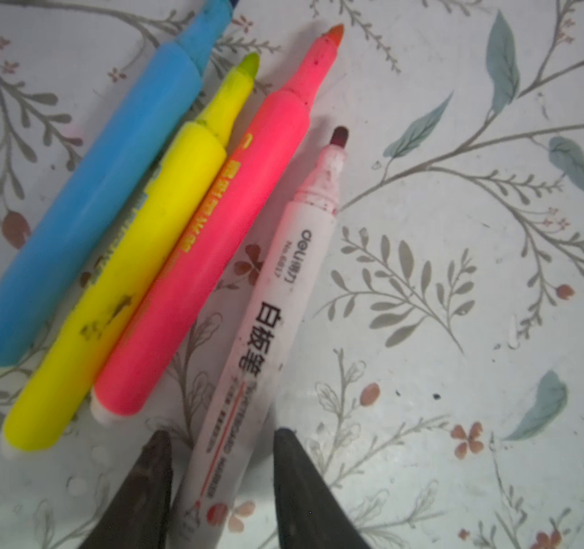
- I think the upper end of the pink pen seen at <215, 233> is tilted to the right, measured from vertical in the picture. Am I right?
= yes
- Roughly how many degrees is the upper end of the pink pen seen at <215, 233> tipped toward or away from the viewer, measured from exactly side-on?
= away from the viewer by 6 degrees
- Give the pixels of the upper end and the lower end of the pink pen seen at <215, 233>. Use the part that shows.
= <340, 23> and <101, 422>
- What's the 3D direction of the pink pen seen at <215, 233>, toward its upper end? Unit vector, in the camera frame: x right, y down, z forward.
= [0.53, -0.84, 0.10]
